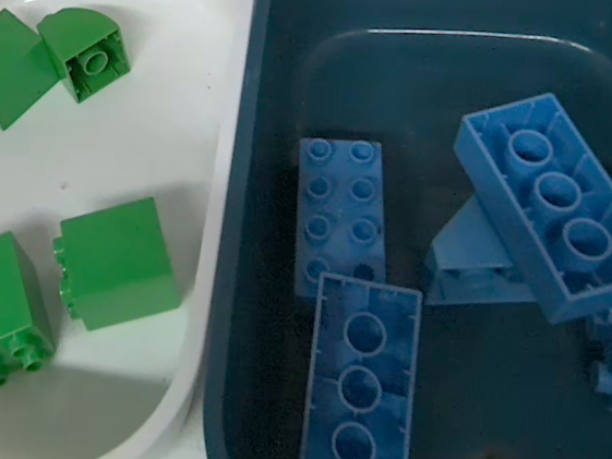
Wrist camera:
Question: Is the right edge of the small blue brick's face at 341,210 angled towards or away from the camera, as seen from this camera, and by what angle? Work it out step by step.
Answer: Normal (right, down, forward): (0.03, -0.42, -0.90)
Result: away by 4 deg

